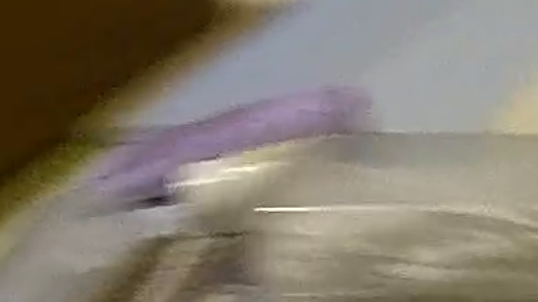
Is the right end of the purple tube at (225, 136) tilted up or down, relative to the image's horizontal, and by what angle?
up by 18°

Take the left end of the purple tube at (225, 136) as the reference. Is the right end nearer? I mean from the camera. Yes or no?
yes

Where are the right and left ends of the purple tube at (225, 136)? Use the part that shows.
(367, 95) and (86, 183)

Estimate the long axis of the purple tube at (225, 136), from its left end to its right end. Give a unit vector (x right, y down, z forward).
x=0.86, y=-0.23, z=-0.46

